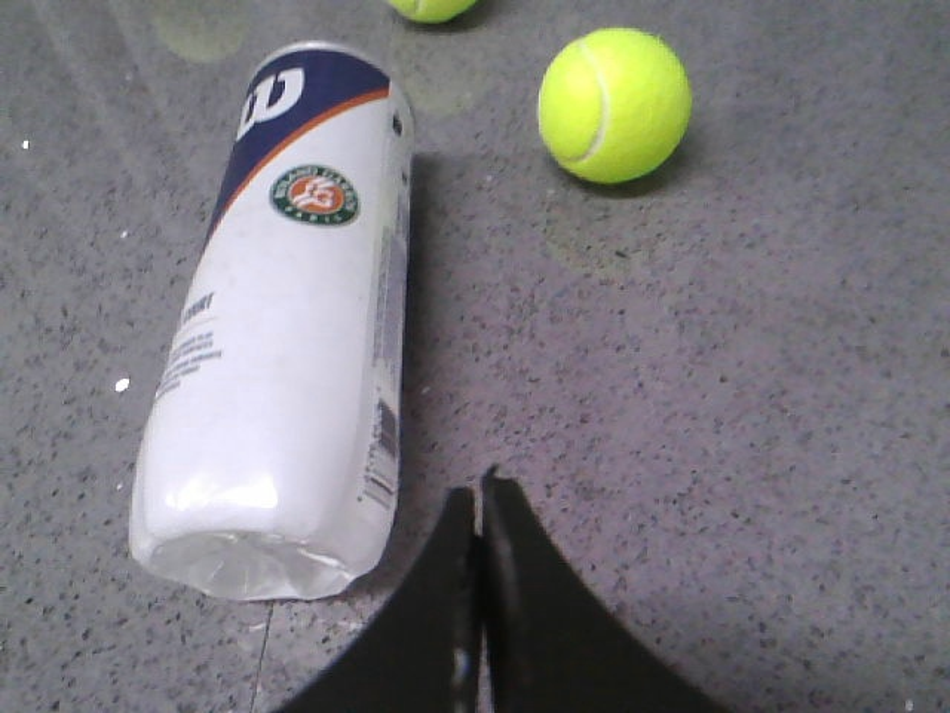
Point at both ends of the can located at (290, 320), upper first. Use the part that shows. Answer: (337, 45) and (239, 599)
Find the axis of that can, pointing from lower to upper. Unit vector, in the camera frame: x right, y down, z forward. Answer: (0.00, -0.84, 0.54)
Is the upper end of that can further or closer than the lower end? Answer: Further
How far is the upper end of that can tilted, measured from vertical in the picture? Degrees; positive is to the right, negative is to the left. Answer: 10
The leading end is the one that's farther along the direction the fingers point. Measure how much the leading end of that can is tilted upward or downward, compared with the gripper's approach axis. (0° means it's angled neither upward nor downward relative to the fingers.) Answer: 35 degrees upward
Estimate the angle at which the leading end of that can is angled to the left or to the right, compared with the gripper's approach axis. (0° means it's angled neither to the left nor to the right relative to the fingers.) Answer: 2 degrees to the right
